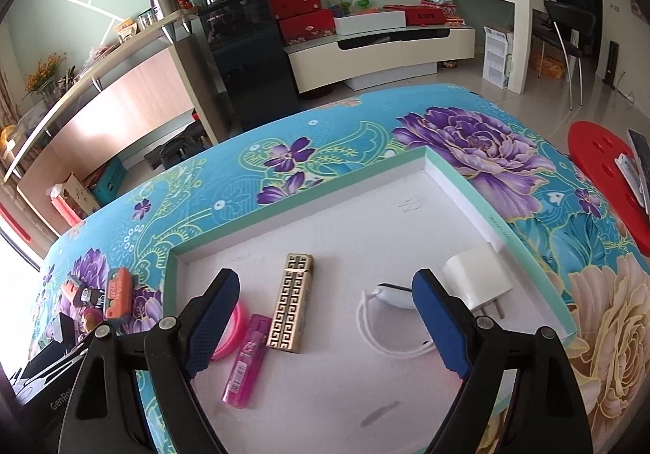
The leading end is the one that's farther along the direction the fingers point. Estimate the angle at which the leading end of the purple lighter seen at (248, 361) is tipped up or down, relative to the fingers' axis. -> 38 deg up
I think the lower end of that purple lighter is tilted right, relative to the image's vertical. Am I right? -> no
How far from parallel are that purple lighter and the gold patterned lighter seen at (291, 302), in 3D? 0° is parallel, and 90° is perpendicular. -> 7 deg
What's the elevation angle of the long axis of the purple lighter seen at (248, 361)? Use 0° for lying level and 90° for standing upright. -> 0 deg
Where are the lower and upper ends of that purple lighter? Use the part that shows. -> (233, 407) and (263, 315)
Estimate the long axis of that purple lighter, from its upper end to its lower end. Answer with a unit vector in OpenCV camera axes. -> x=-0.23, y=0.82, z=-0.52
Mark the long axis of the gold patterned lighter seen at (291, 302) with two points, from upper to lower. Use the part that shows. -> (301, 252) and (282, 351)
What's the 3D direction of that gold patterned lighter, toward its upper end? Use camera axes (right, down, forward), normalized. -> x=0.12, y=-0.82, z=0.56
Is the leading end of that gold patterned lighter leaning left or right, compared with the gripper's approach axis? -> right
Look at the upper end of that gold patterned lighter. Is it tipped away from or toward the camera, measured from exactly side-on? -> away from the camera
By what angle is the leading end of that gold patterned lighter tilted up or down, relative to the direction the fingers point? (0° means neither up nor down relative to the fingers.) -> 36 deg up
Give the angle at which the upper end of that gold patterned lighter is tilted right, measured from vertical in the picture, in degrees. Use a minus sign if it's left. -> 11
